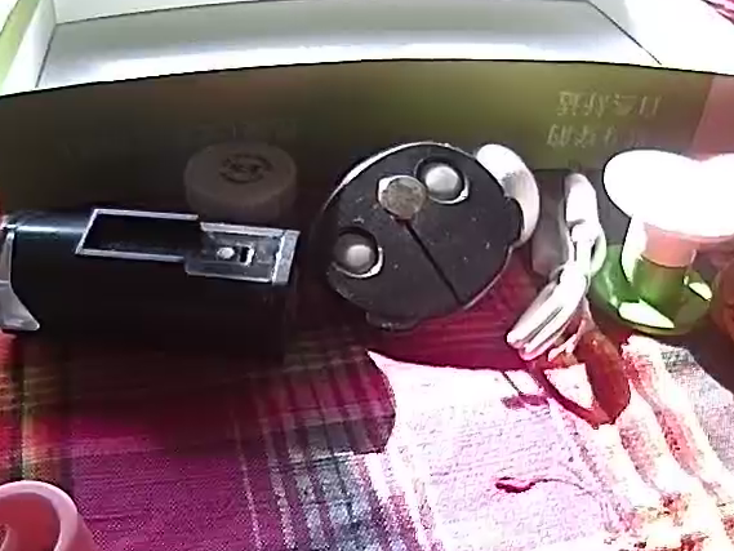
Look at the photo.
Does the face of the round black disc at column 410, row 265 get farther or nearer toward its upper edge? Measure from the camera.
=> Farther.
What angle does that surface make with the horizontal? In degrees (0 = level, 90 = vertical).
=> 30 degrees.
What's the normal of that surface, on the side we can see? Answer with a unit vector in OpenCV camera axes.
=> (-0.01, -0.35, -0.94)
